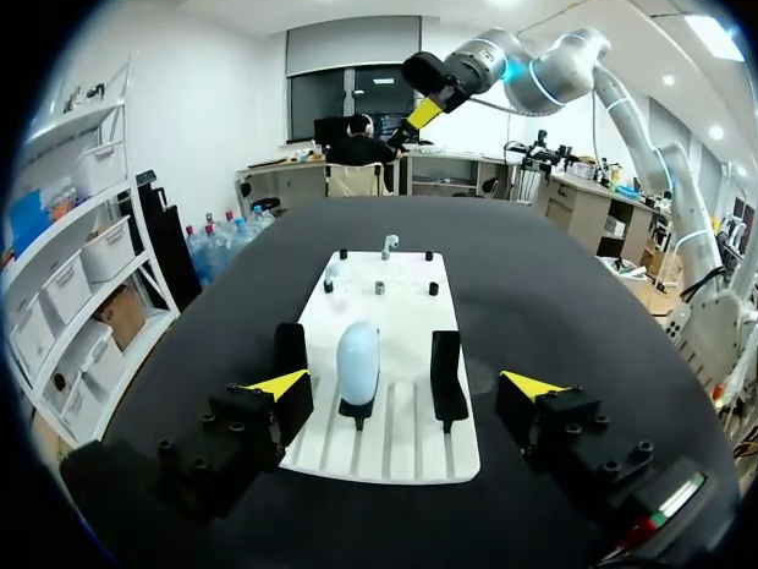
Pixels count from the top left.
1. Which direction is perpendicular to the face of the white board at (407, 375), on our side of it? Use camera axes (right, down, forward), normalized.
(-0.04, -0.84, -0.54)
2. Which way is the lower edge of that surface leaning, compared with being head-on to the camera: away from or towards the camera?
towards
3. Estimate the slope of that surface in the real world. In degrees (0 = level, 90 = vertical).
0 degrees
